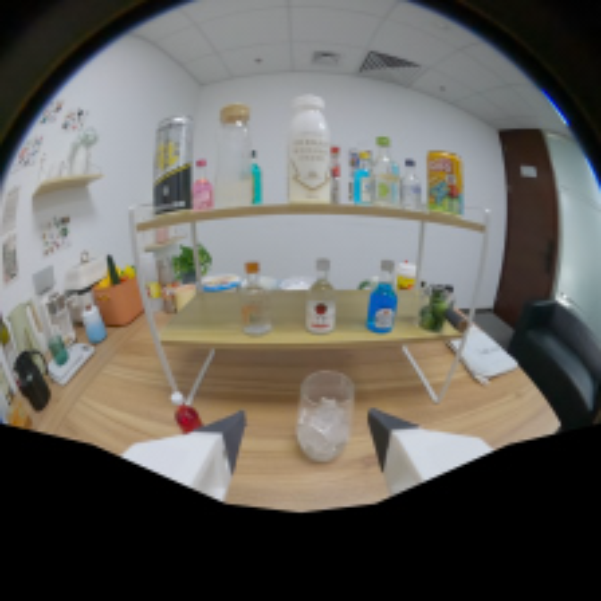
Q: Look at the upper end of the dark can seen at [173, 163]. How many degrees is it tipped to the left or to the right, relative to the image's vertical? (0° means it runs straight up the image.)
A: Right by 4 degrees.
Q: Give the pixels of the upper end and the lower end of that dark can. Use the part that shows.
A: [178, 117] and [172, 211]
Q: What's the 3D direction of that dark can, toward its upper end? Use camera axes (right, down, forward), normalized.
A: x=0.02, y=-0.92, z=-0.38
